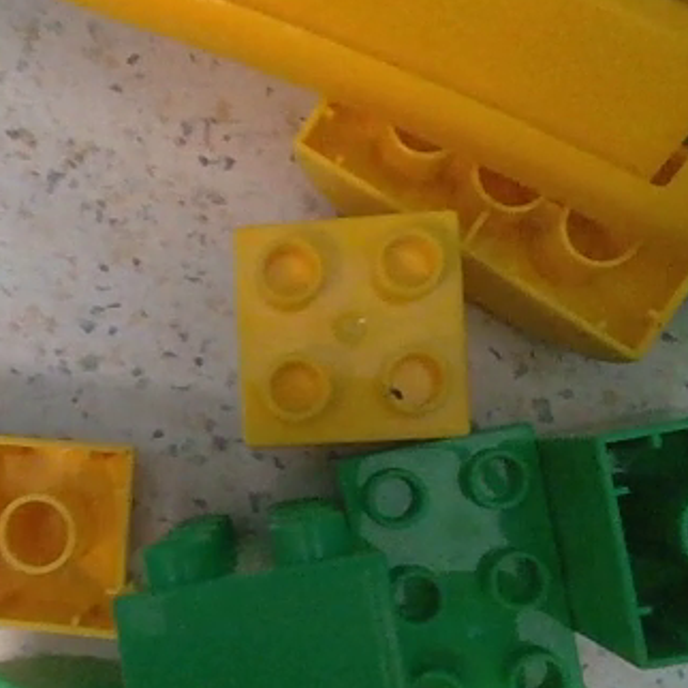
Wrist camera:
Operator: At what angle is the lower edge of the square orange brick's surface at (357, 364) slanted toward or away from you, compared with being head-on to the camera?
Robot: 5 deg toward
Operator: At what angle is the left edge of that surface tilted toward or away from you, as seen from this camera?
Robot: 6 deg toward
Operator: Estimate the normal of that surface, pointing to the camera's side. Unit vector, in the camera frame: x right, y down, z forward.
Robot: [0.09, -0.12, -0.99]
